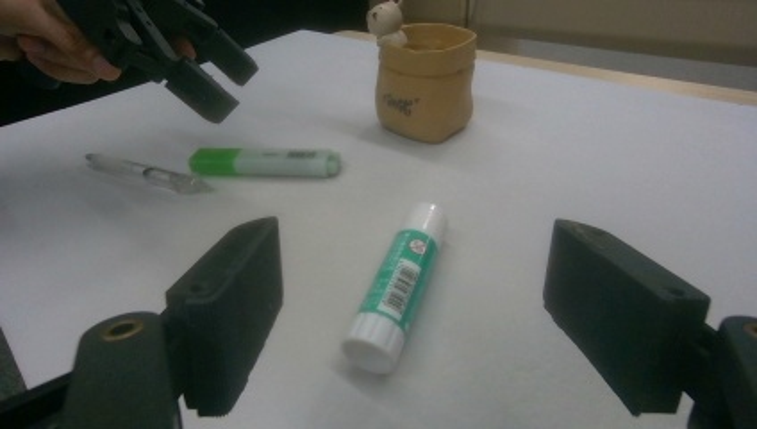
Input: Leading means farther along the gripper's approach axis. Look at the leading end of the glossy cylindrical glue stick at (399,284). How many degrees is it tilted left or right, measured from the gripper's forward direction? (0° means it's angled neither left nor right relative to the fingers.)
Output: Right by 23°
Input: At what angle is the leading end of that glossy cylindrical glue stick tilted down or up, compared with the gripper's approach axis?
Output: Up by 25°
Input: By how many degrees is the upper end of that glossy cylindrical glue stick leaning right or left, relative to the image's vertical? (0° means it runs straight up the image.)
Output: Right by 23°
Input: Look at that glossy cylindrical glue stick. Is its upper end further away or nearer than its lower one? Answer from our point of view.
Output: Further away
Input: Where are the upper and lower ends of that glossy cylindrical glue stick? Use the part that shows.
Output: (433,204) and (362,370)
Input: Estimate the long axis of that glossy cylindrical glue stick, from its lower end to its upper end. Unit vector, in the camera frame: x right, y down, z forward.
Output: [0.36, -0.63, 0.69]
